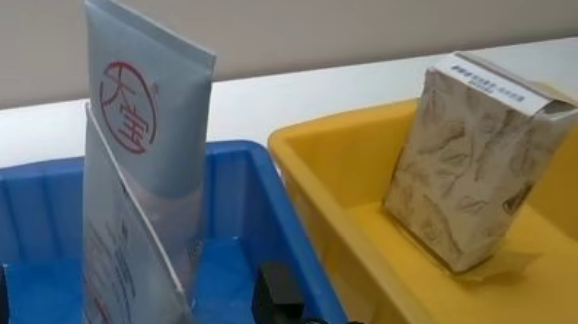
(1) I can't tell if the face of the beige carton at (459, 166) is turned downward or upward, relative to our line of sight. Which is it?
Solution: down
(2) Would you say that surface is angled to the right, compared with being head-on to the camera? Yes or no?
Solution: no
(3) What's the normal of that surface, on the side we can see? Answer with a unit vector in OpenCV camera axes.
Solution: [-0.83, 0.20, -0.52]
